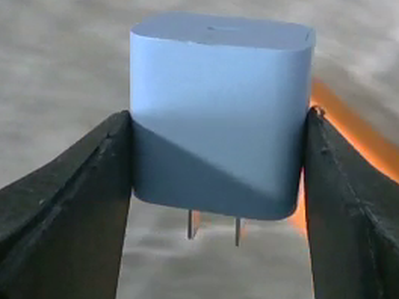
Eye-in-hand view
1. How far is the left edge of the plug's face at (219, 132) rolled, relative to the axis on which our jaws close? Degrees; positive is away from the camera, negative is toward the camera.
10
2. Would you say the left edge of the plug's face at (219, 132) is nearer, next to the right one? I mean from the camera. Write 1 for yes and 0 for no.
0
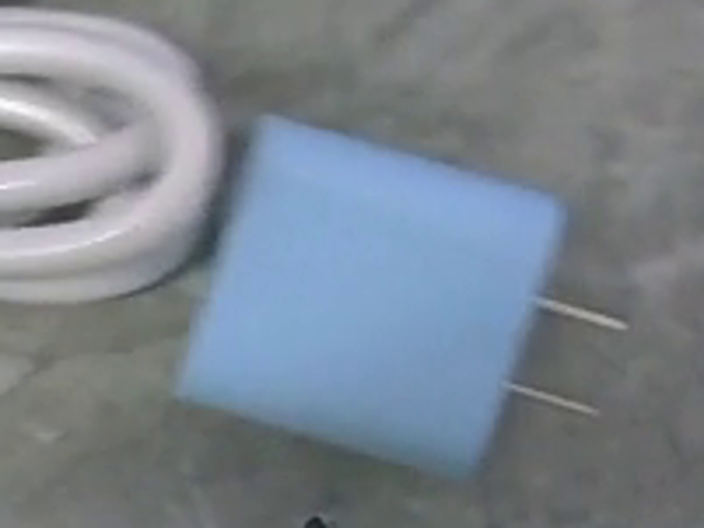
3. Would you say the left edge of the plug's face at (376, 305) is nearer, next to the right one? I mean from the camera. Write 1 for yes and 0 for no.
1
